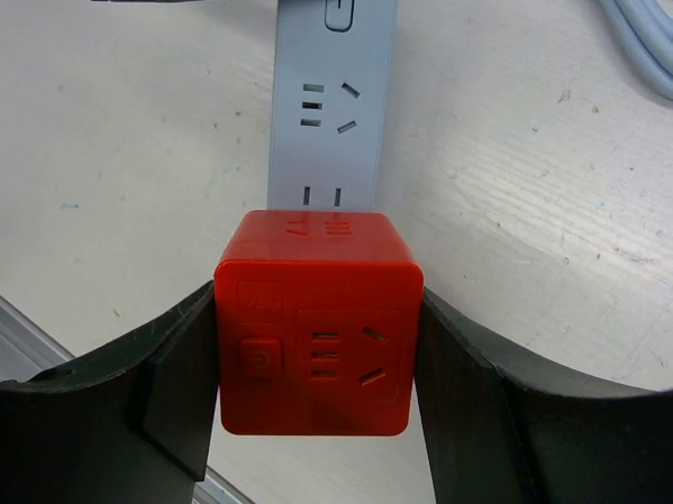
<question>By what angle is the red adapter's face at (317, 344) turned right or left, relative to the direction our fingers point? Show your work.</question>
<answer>Normal (right, down, forward): (0.08, 0.22, -0.97)
Fingers: (-0.02, -0.78, 0.62)
Result: right by 4°</answer>
